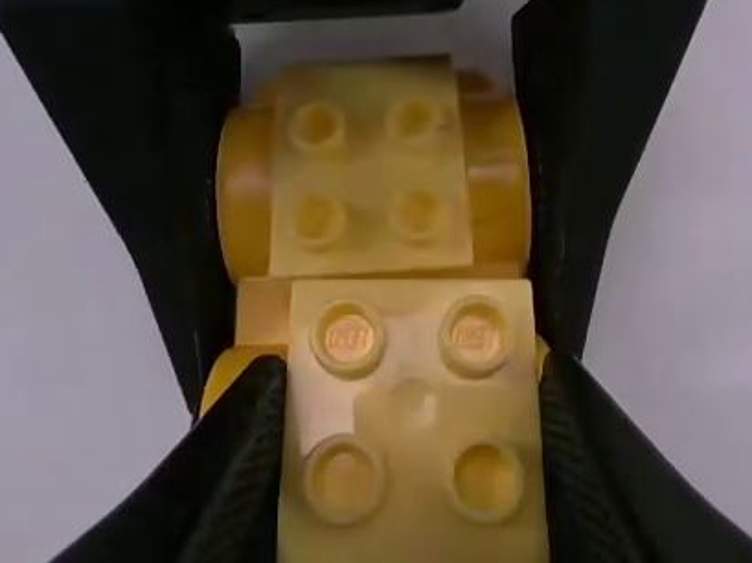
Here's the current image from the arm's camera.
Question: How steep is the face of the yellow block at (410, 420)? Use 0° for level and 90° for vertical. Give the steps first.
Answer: Normal (right, down, forward): [-0.02, -0.23, -0.97]
Up: [-0.07, -0.30, -0.95]
Result: 4 degrees

